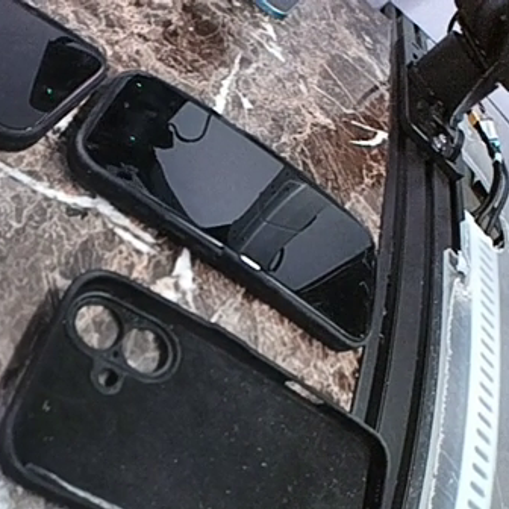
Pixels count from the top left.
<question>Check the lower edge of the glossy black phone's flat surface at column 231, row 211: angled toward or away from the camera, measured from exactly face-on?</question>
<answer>Toward</answer>
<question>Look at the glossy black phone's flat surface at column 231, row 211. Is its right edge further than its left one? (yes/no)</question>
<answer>Yes</answer>
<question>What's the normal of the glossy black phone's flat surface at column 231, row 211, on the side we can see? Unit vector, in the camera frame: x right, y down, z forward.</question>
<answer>[0.59, -0.45, -0.67]</answer>
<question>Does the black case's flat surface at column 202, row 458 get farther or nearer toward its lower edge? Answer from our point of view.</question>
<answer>Nearer</answer>
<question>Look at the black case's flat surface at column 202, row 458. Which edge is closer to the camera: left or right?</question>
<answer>Left</answer>
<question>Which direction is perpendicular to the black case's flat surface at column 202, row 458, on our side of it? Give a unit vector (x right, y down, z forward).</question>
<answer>[0.59, -0.47, -0.65]</answer>
